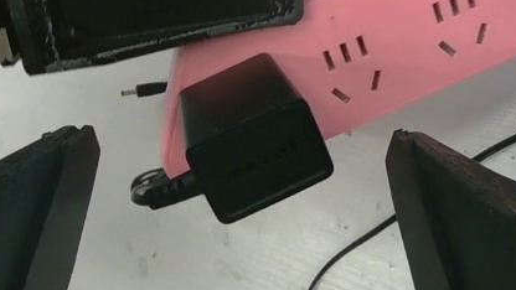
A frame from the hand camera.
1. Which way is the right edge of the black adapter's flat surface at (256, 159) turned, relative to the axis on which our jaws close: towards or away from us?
Away
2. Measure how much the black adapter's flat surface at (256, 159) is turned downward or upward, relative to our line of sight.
Down by 21°
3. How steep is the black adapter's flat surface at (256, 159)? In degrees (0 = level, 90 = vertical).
41°
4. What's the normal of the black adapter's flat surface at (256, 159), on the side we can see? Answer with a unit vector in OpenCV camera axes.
x=0.17, y=0.33, z=-0.93
